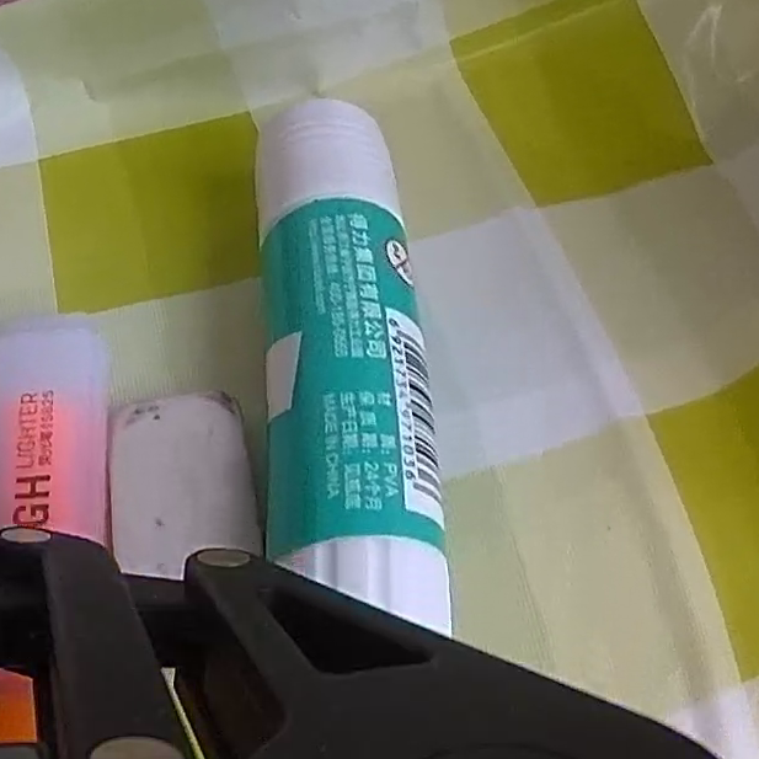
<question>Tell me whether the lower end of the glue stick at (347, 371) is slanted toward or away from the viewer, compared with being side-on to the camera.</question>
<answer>Toward</answer>
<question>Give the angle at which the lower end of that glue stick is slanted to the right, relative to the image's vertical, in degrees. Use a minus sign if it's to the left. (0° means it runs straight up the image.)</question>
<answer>4</answer>
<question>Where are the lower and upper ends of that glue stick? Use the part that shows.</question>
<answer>(353, 643) and (312, 100)</answer>
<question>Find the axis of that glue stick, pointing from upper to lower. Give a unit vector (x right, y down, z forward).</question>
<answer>(0.10, 0.82, -0.56)</answer>
